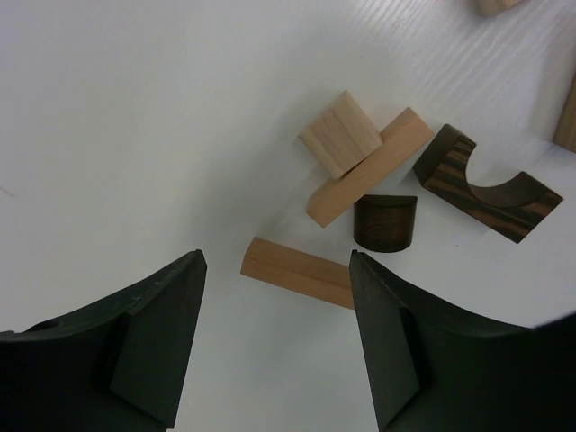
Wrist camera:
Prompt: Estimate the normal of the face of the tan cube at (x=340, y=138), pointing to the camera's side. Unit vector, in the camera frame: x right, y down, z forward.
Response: x=-0.17, y=0.42, z=-0.89

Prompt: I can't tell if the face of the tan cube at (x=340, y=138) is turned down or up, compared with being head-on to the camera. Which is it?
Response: Down

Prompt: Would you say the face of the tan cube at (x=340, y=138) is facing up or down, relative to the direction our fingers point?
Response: Up

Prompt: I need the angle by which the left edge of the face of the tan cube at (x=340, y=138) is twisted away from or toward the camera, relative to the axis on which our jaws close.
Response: Away from the camera by 9°

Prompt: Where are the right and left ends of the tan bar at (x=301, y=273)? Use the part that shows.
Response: (x=358, y=293) and (x=245, y=253)

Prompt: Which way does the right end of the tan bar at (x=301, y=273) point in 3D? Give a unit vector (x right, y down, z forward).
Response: x=0.94, y=0.33, z=-0.07

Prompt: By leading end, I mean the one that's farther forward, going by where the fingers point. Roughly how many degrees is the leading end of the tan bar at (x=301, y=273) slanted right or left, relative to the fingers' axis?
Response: Left by 72°

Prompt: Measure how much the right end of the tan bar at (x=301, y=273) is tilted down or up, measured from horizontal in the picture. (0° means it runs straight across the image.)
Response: Down by 20°

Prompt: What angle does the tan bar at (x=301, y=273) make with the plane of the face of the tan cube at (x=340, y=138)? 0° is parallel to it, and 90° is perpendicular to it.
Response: 2°

